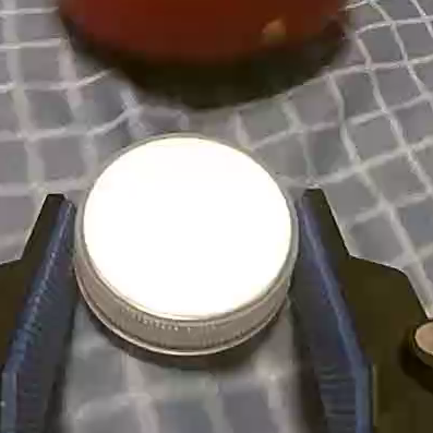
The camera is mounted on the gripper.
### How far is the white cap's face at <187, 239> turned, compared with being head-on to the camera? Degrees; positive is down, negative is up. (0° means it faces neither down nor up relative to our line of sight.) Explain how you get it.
Normal (right, down, forward): x=0.05, y=-0.38, z=-0.92
Result: -20

